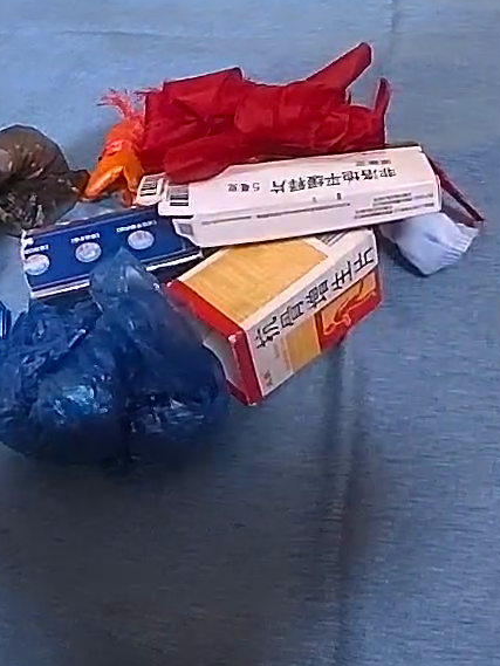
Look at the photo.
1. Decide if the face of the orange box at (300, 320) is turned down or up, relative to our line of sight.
Down.
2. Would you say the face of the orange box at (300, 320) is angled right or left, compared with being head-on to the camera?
Right.
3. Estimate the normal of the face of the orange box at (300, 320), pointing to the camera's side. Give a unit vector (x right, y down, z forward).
x=0.64, y=0.52, z=-0.56
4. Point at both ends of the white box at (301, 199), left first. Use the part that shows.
(159, 221) and (441, 173)
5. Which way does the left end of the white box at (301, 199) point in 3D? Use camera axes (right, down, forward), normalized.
x=-0.99, y=0.14, z=0.08
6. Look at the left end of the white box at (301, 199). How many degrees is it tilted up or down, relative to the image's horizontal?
10° down.
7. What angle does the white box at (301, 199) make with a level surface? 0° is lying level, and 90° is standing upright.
4°.
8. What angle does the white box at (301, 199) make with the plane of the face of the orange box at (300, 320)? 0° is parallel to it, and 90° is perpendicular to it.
37°.
